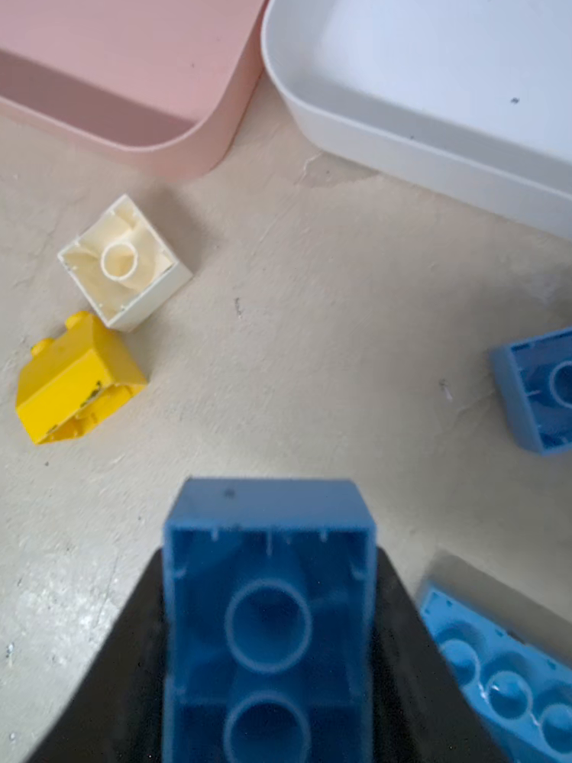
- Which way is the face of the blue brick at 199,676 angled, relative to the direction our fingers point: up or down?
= up
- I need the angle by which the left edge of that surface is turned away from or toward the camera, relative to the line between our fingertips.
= 1° away
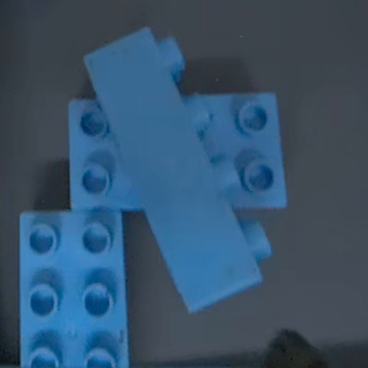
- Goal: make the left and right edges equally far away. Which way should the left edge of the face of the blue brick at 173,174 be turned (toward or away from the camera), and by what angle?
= turn it 5° away from the camera
